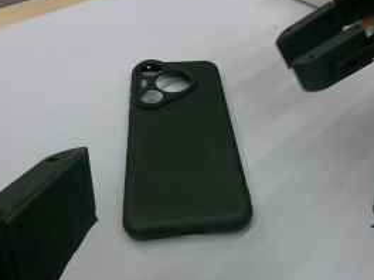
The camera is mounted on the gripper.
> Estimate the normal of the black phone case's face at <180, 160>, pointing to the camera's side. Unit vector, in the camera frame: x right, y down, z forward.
[-0.01, -0.66, -0.76]
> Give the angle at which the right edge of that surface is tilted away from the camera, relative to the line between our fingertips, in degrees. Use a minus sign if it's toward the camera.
3
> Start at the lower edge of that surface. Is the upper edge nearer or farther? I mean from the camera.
farther
